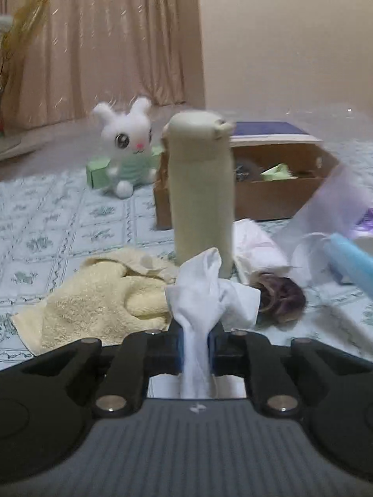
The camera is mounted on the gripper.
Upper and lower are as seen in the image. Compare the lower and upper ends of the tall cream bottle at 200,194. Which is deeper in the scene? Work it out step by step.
Ends: upper 198,110; lower 202,278
Axis, lower to upper (right, down, forward): (-0.05, -0.85, -0.53)
Result: Lower.
